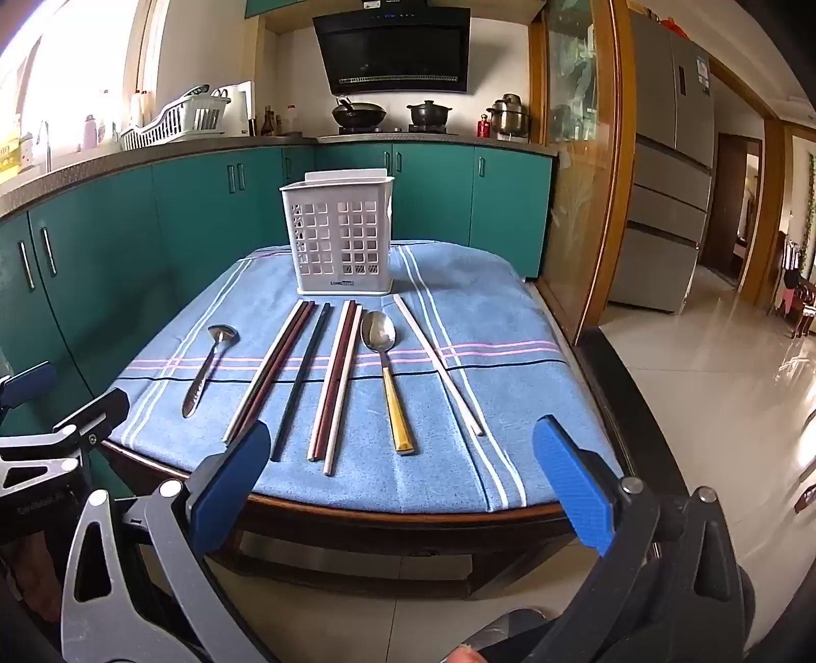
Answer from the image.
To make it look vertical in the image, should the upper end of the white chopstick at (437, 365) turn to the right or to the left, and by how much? Turn it right by 31°.
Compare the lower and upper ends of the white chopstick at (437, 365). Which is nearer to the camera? Lower.
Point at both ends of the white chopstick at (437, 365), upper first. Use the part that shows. (395, 293) and (480, 436)
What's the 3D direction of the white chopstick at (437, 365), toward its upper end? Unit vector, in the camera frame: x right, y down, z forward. x=-0.29, y=-0.53, z=0.80
